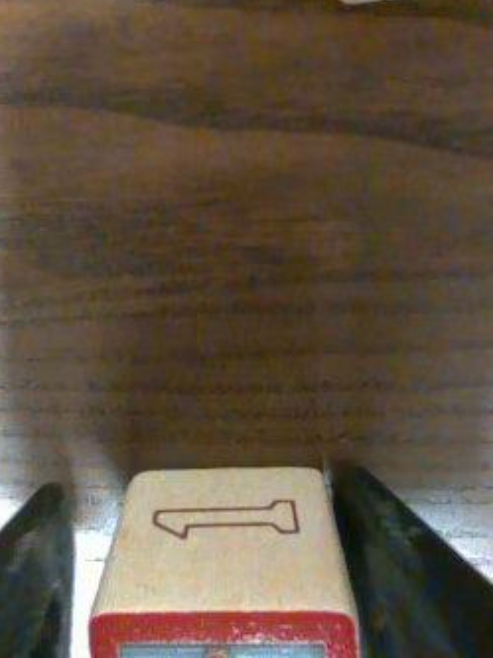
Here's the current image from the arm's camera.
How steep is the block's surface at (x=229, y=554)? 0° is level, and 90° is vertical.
83°
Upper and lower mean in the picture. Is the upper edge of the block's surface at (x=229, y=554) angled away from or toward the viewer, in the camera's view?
away from the viewer
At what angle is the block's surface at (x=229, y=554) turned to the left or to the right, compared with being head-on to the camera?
to the left by 4°
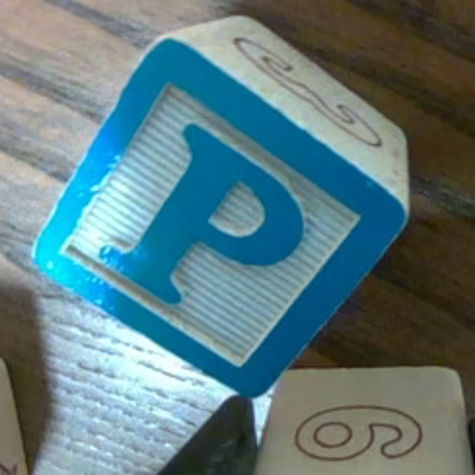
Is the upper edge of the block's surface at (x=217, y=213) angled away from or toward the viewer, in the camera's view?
toward the viewer
